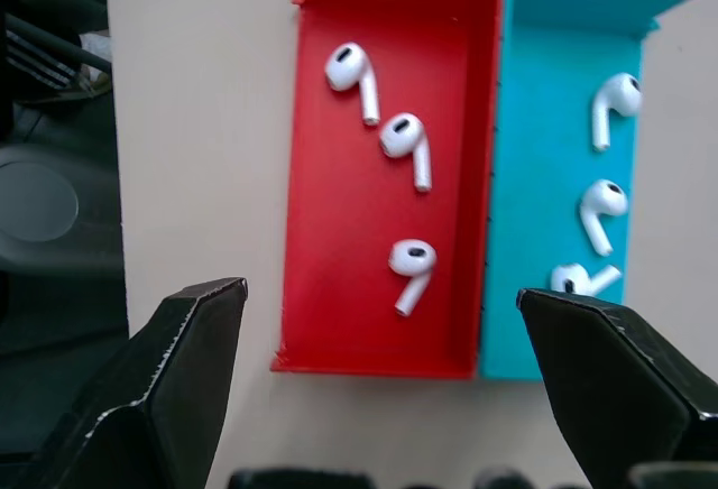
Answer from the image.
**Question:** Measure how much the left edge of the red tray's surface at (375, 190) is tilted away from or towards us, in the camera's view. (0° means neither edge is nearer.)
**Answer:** 5 degrees towards us

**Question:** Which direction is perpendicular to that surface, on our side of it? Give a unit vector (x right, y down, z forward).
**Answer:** [0.06, -0.03, -1.00]

